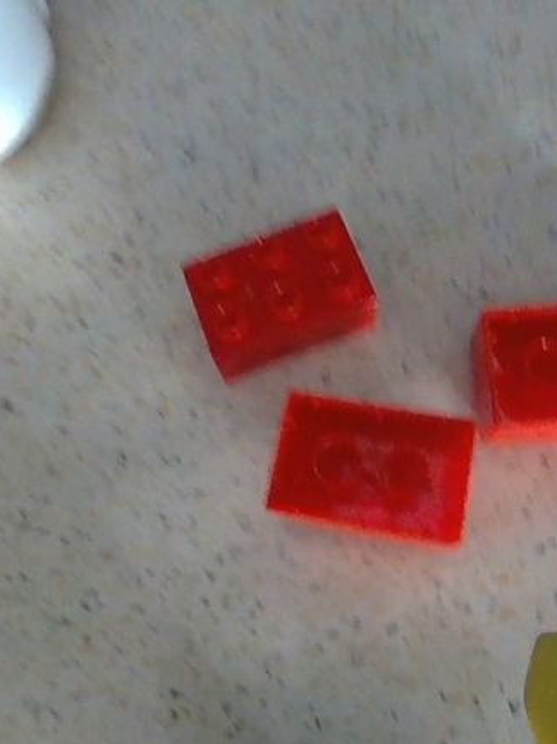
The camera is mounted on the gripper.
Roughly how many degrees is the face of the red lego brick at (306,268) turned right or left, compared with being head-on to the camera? 2° left
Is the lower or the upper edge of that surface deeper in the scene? upper
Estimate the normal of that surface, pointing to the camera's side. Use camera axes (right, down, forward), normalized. x=-0.06, y=-0.32, z=-0.95
